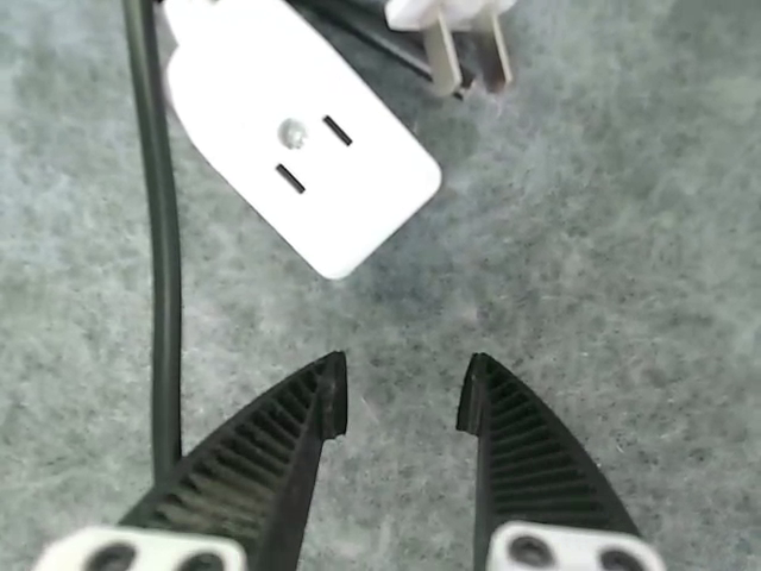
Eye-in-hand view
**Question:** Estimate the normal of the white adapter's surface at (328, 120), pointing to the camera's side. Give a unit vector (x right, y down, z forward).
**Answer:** x=0.01, y=0.22, z=-0.98

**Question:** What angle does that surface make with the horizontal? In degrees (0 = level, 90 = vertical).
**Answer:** 3°

